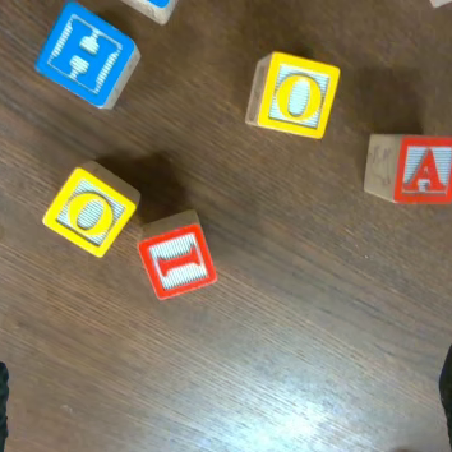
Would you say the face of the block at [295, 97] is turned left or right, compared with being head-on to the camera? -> right
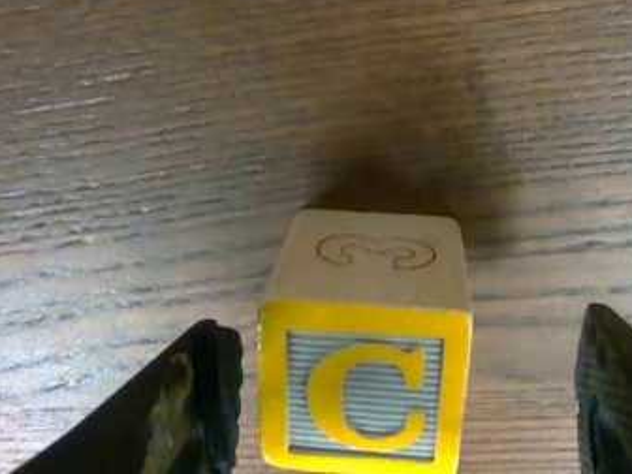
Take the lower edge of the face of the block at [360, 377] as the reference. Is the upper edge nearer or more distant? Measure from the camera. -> nearer
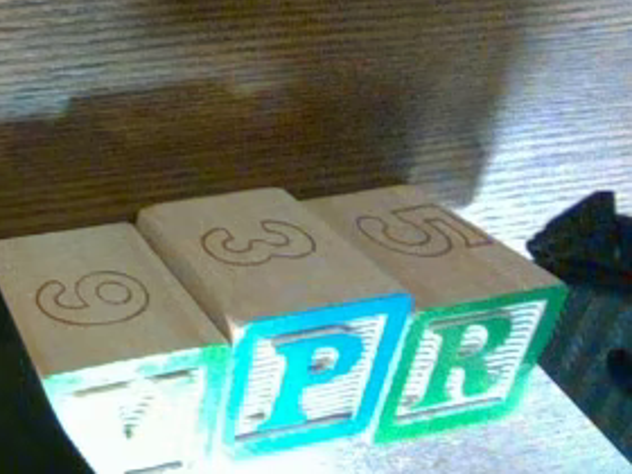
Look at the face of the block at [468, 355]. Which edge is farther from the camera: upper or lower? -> the lower edge
